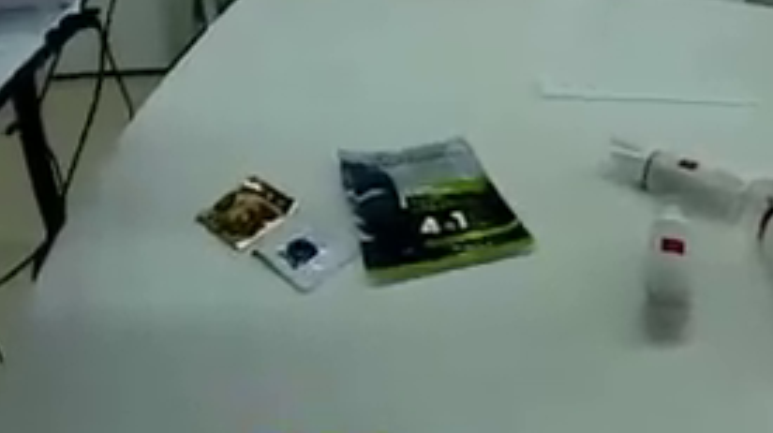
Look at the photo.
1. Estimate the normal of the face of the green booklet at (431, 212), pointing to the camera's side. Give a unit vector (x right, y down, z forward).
(-0.04, -0.82, -0.58)
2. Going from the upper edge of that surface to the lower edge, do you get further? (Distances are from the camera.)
No
